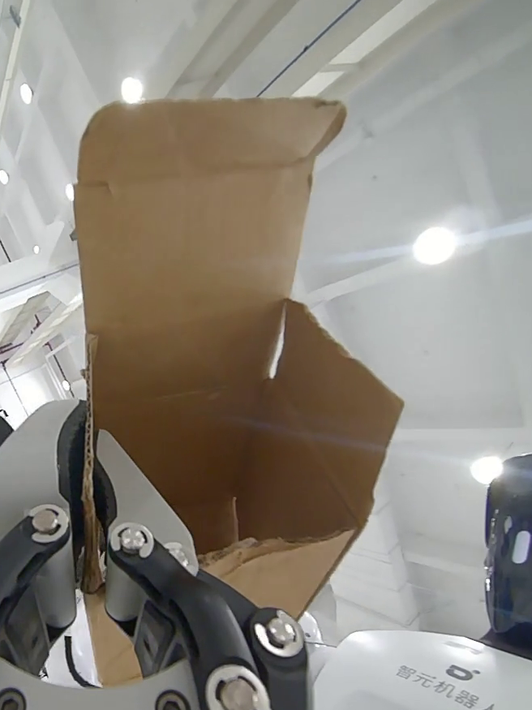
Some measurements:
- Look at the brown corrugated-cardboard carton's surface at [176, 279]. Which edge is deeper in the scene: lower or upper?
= lower
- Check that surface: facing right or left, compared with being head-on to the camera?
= right
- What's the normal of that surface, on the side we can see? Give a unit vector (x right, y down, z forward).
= [0.48, 0.50, -0.72]
